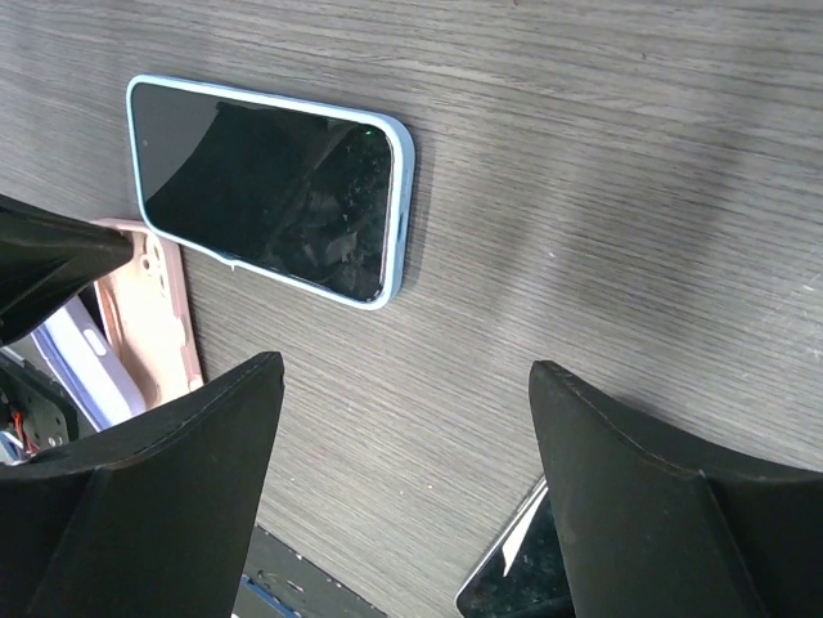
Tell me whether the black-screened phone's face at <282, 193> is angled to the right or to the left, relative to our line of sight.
left

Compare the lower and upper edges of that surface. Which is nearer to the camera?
upper

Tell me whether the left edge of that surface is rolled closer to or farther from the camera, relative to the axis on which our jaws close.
farther

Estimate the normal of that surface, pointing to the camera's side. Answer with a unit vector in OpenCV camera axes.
x=-0.48, y=0.32, z=-0.82

